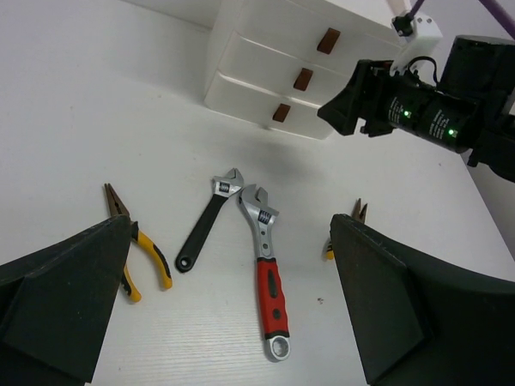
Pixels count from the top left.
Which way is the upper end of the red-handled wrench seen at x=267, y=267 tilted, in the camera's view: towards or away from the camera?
Away from the camera.
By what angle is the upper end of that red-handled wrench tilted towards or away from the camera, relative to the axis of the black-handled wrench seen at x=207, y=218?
Towards the camera by 10°.
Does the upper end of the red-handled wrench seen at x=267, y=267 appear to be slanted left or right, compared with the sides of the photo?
Left.
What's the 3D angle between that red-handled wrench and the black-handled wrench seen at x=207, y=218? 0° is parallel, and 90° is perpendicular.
29°.
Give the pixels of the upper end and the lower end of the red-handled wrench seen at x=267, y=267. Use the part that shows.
x=254, y=184 and x=281, y=360
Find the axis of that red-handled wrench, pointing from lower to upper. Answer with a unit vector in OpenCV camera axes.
[-0.13, -0.86, 0.49]
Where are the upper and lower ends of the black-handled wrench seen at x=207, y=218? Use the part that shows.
x=236, y=168 and x=178, y=271
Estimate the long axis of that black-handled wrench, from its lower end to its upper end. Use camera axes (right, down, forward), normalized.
[0.33, -0.71, 0.62]
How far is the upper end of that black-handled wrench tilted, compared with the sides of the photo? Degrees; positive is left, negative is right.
-29
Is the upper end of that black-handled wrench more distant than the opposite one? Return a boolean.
True
